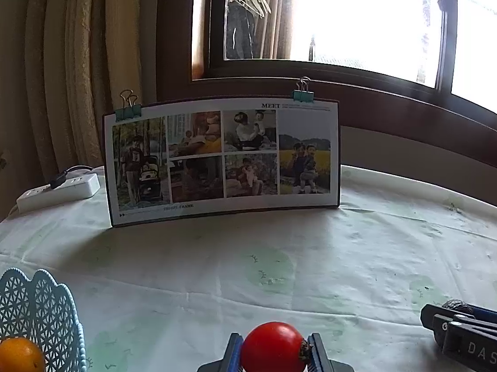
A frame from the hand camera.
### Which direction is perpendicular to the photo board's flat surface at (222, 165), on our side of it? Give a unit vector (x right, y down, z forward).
x=0.13, y=0.07, z=-0.99

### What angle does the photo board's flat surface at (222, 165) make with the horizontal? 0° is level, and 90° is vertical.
72°

